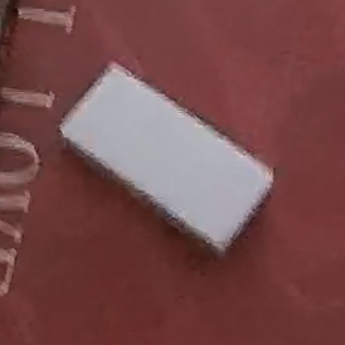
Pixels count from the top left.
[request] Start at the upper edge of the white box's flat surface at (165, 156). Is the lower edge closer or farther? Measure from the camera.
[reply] closer
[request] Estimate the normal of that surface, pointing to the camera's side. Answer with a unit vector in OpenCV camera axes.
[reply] (0.03, -0.33, -0.94)
